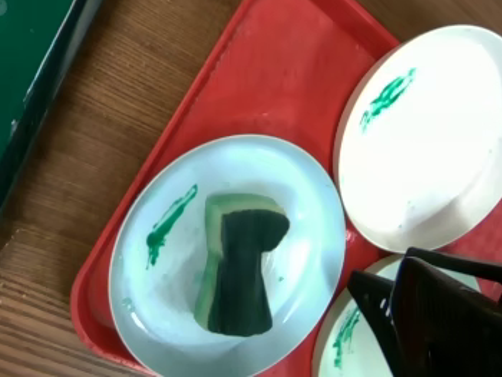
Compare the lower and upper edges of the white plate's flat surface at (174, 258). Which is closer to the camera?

Upper

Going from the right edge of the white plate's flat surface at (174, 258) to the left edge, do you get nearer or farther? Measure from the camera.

Nearer

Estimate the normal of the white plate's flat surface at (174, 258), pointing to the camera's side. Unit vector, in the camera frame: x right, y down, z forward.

(0.49, 0.29, -0.82)

